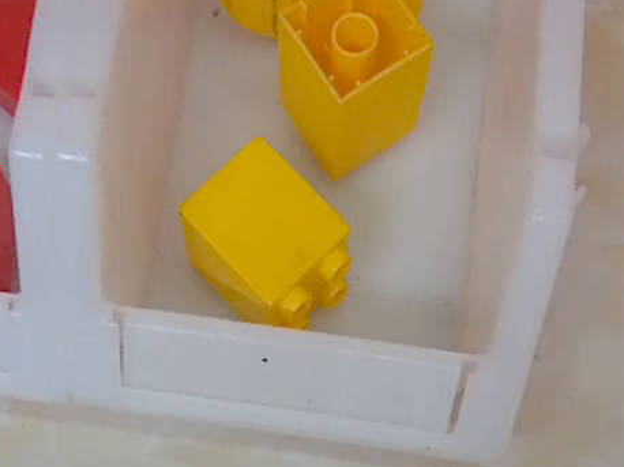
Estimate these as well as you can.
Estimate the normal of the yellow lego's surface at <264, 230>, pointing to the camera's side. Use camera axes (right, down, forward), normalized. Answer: [0.03, -0.45, -0.89]
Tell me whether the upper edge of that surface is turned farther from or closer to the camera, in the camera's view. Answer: Farther from the camera
